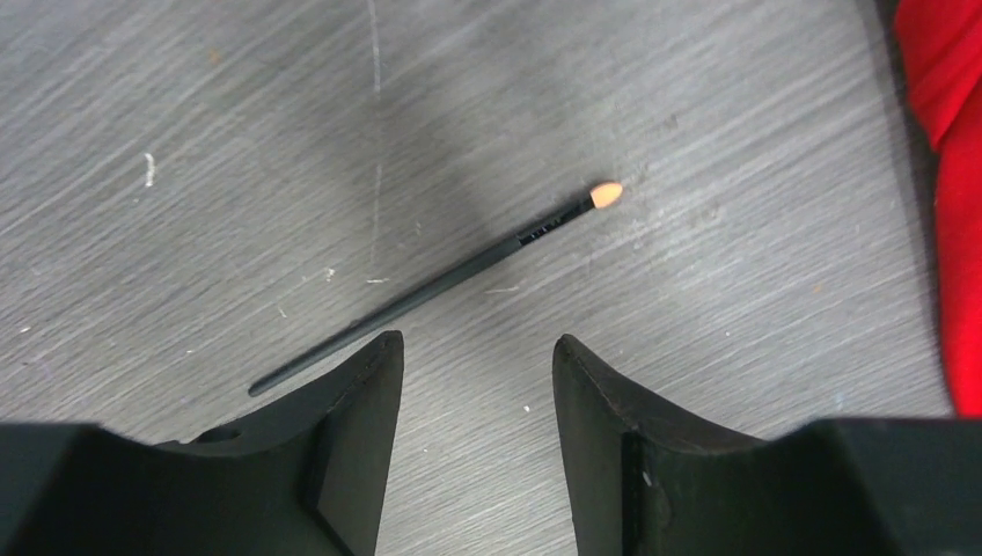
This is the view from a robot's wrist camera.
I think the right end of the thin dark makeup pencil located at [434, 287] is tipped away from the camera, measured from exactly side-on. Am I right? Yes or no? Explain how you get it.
Ends: right [609, 190]; left [247, 391]
Axis, left to right (right, down, forward): [0.87, -0.48, -0.14]
Result: no
